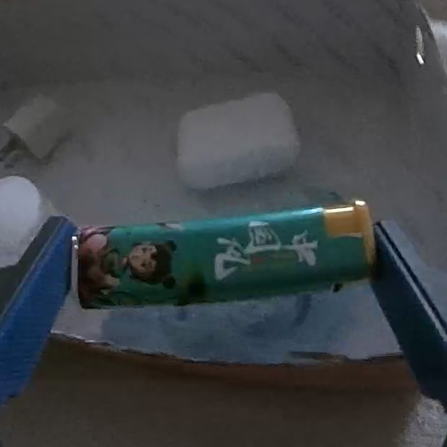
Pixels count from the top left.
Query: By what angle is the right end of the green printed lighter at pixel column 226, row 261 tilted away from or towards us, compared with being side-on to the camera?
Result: 4 degrees towards
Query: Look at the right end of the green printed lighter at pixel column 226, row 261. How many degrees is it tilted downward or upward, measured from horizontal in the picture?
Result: 6 degrees up
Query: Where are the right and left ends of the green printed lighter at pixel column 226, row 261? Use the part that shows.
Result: column 375, row 238 and column 75, row 272
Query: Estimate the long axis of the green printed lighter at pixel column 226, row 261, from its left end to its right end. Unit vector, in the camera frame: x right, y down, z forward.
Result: [0.99, -0.12, -0.06]
